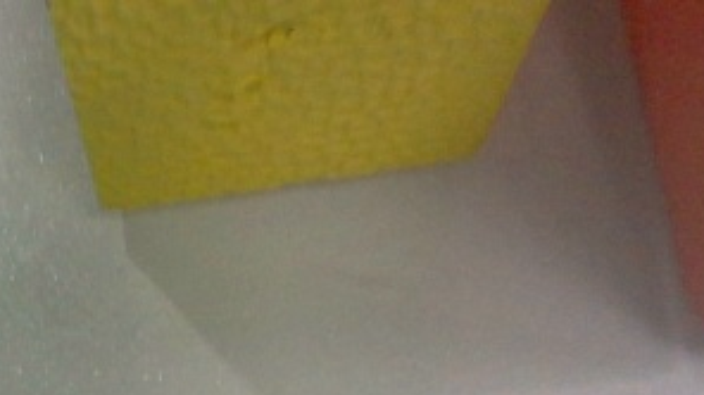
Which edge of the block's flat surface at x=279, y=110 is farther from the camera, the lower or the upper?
the lower edge
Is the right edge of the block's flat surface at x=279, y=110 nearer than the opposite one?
no
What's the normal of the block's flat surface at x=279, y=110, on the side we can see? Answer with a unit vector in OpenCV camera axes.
(0.13, 0.90, -0.42)
